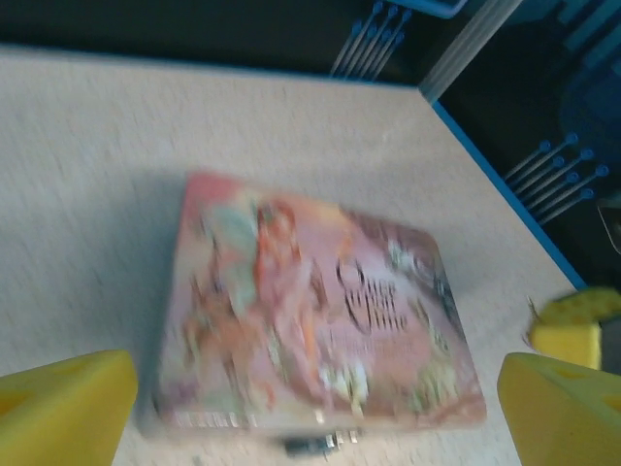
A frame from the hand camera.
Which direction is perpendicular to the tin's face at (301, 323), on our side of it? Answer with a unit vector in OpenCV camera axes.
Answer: (0.45, -0.54, -0.71)
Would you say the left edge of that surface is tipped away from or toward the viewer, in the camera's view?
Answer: toward the viewer
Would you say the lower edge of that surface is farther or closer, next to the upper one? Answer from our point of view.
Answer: closer
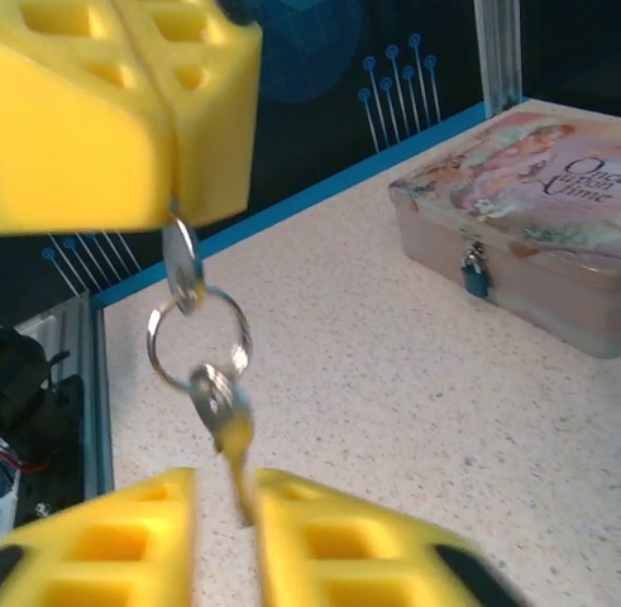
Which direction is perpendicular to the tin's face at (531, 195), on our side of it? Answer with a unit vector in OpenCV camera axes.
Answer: (-0.27, -0.75, -0.61)
